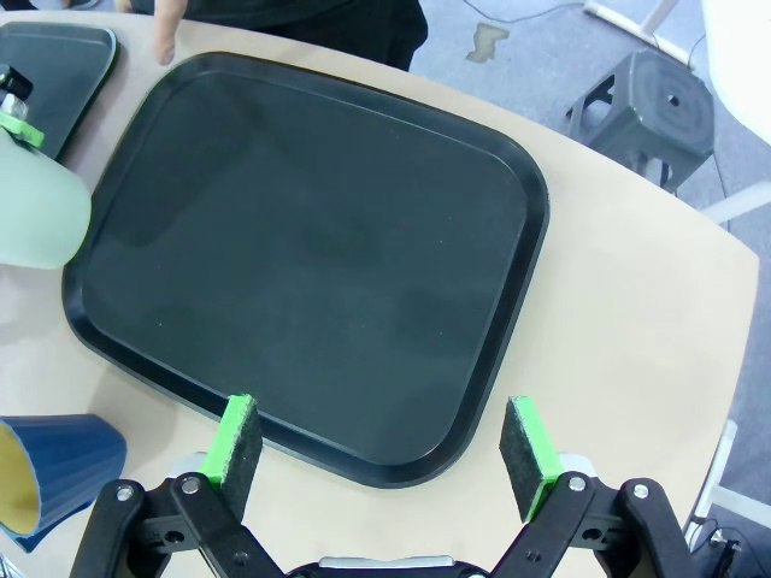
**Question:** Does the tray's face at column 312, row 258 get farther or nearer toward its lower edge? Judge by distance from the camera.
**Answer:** Nearer.

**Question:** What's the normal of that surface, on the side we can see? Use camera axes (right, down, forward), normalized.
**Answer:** x=-0.01, y=-0.13, z=-0.99

